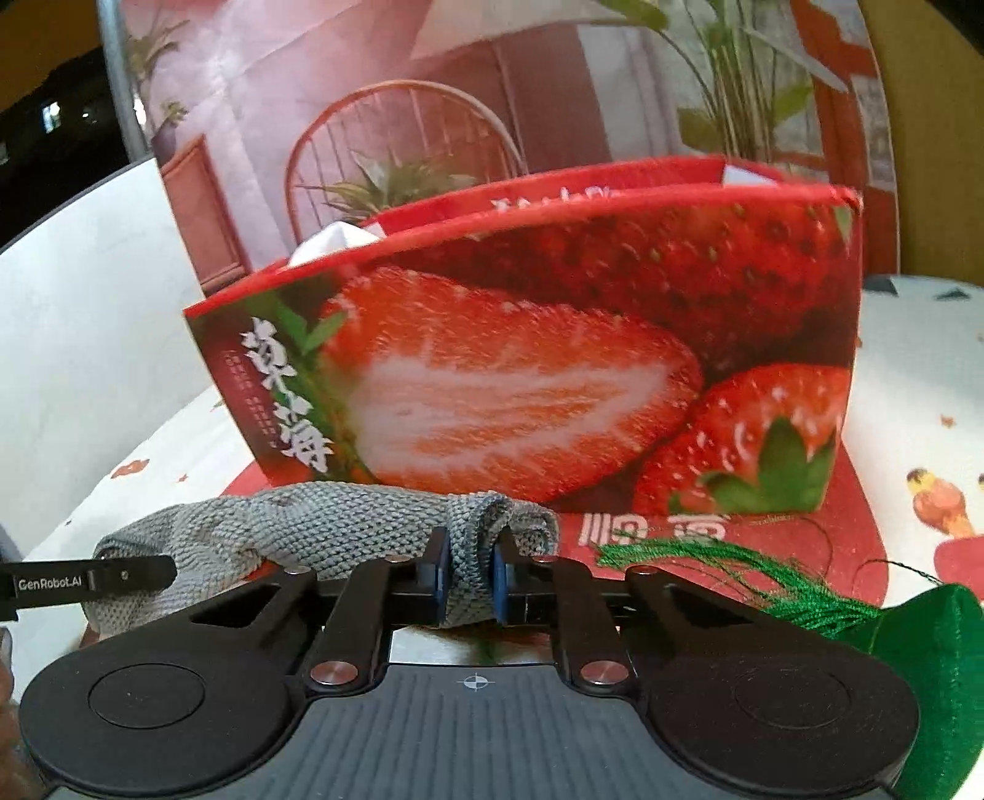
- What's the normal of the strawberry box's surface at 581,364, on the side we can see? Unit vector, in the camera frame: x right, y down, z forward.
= (-0.28, 0.52, -0.81)
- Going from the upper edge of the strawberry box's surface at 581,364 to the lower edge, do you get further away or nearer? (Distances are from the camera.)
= further away
